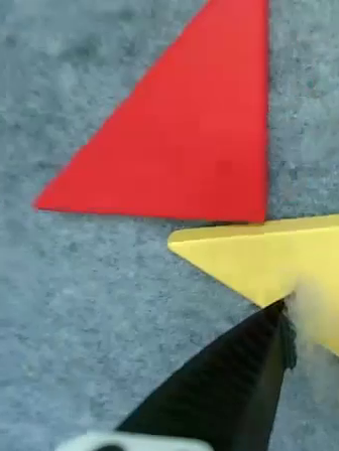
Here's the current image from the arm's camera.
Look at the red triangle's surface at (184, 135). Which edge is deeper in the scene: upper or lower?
Lower.

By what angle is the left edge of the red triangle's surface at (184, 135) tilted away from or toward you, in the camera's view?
Away by 17 degrees.

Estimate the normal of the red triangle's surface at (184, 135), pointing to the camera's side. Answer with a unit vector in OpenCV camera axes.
(-0.30, 0.43, -0.85)

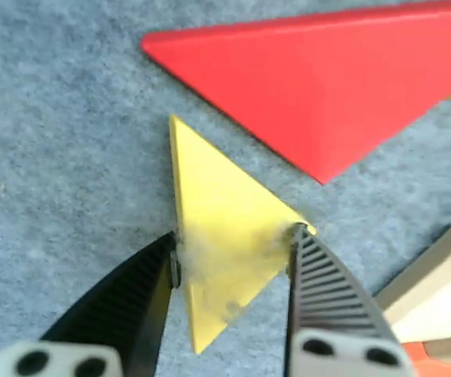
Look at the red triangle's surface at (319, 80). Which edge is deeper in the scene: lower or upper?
Lower.

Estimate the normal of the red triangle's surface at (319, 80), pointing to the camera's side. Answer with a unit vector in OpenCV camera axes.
(-0.08, 0.63, -0.78)

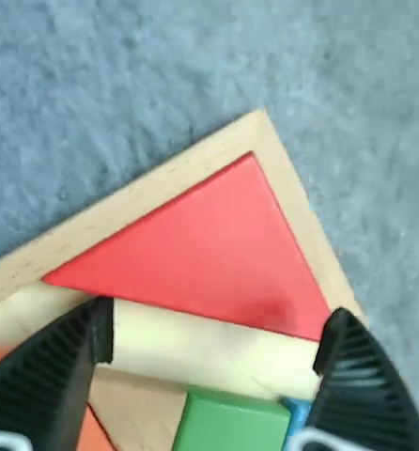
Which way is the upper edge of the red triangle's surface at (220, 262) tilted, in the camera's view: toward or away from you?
Toward.

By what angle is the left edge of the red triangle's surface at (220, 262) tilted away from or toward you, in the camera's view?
Toward by 24 degrees.

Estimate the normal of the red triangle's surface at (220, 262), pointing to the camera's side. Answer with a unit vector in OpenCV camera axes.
(0.38, 0.07, -0.92)

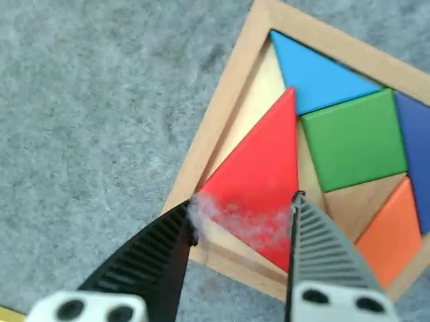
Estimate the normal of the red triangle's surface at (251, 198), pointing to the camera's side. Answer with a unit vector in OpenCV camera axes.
(-0.06, 0.15, -0.99)

